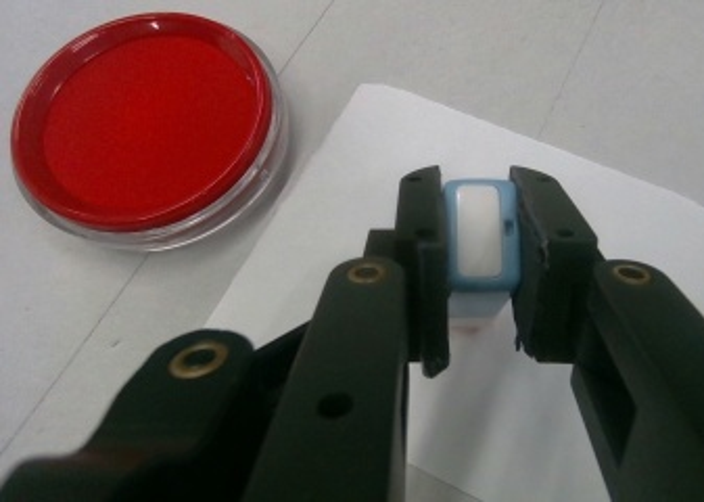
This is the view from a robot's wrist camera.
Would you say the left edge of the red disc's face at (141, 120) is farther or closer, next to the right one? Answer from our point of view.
Farther
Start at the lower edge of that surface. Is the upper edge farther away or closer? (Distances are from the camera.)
Farther away
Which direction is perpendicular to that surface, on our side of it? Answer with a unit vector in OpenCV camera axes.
x=-0.19, y=-0.31, z=-0.93
